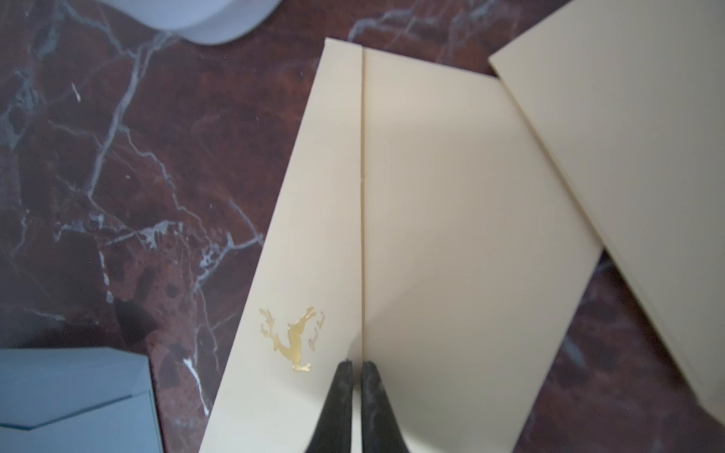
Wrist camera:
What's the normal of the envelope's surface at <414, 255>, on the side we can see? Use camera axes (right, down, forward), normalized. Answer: [-0.25, -0.01, -0.97]
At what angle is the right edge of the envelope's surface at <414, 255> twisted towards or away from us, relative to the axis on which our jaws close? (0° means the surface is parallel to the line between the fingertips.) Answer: 16° towards us
